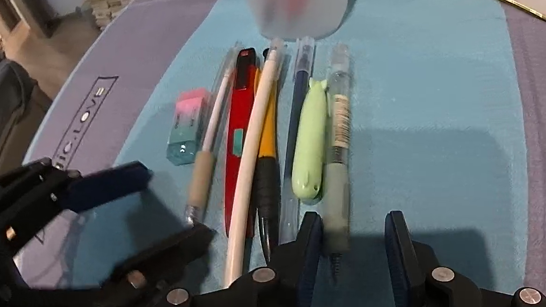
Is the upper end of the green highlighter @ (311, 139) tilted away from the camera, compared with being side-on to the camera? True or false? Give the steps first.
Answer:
Ends: upper (318, 79); lower (306, 200)
Axis, lower to upper (right, down, forward): [0.15, -0.86, 0.49]
Result: true
